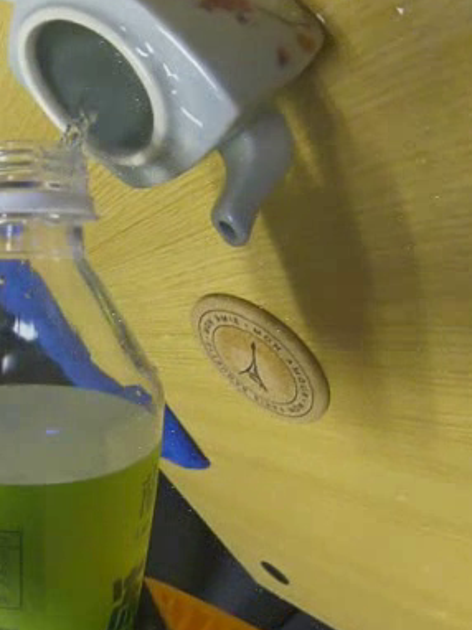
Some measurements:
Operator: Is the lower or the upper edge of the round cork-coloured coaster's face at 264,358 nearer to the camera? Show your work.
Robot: Normal (right, down, forward): (-0.56, 0.61, -0.56)
Result: The upper edge.
